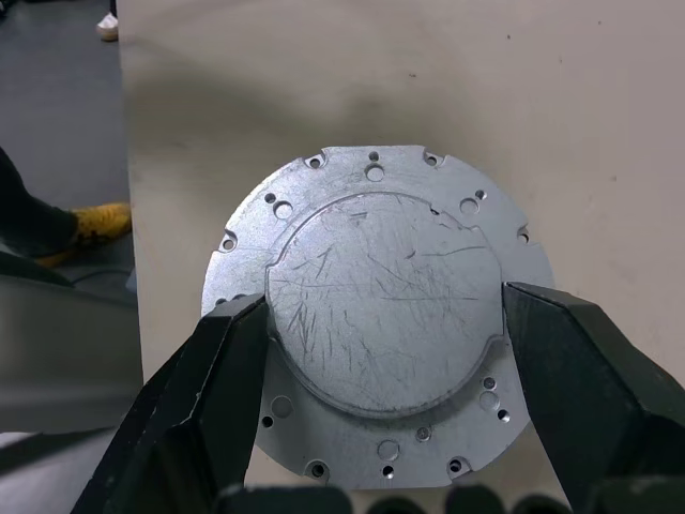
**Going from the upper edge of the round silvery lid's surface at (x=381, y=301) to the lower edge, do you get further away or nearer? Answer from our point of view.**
nearer

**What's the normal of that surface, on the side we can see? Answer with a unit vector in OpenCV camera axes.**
x=0.01, y=-0.30, z=-0.96

